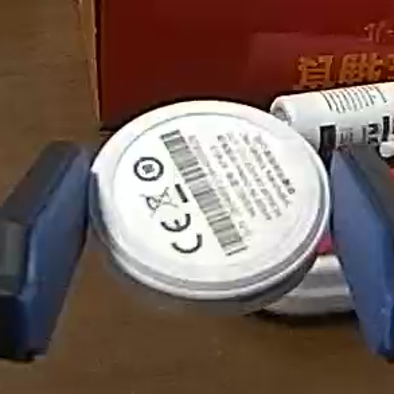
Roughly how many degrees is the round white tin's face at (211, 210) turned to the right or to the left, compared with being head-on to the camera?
5° to the right
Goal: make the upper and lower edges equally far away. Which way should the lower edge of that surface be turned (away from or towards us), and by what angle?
turn it 43° away from us
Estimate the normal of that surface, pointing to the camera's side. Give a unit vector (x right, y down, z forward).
(0.06, -0.68, -0.73)
